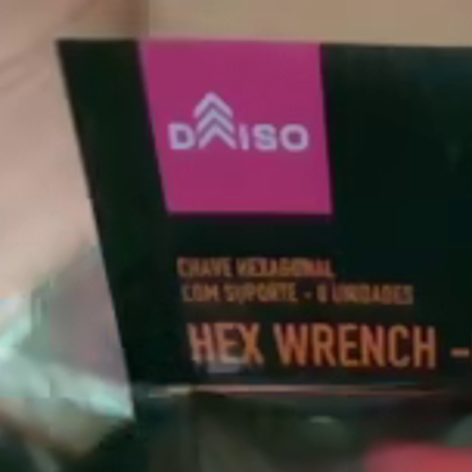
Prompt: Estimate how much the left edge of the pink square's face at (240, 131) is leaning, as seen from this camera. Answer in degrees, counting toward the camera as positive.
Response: -14

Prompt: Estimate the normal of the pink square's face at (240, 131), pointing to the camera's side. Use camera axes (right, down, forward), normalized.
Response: [-0.25, 0.10, -0.96]

